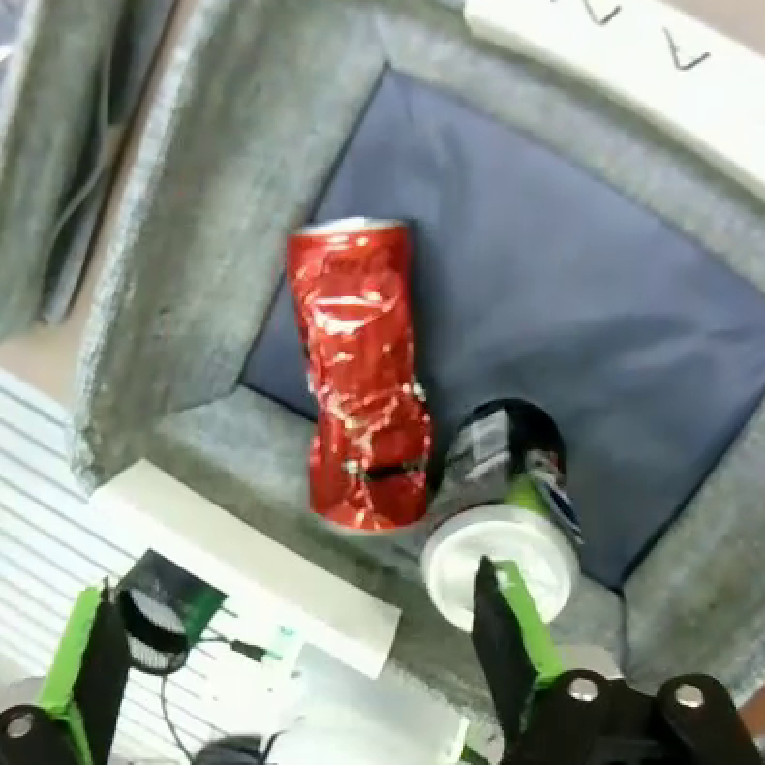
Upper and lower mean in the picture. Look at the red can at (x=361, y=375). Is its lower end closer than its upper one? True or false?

False.

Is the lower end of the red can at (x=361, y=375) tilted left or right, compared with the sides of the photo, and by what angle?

Right by 7 deg.

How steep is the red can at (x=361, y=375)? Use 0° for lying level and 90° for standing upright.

3 deg.

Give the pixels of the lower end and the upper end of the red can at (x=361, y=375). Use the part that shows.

(x=378, y=530) and (x=341, y=220)

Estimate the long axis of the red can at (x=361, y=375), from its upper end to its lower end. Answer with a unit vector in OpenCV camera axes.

[0.11, 0.97, 0.22]

